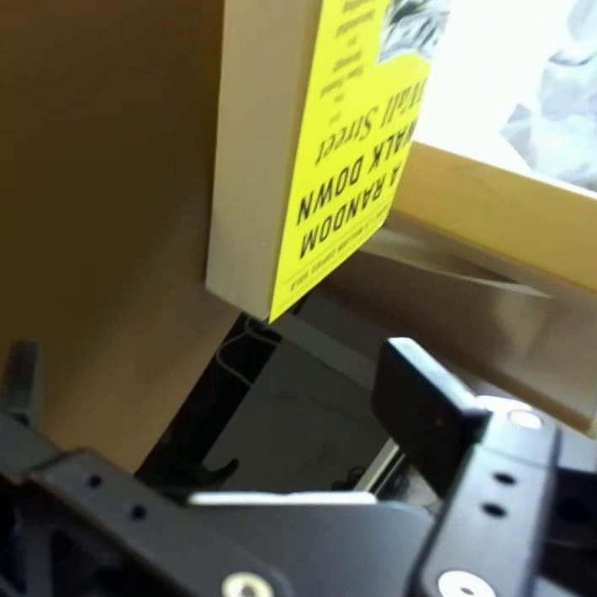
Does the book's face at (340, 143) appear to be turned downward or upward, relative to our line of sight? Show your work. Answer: Normal (right, down, forward): [0.81, 0.46, -0.35]
Result: Down
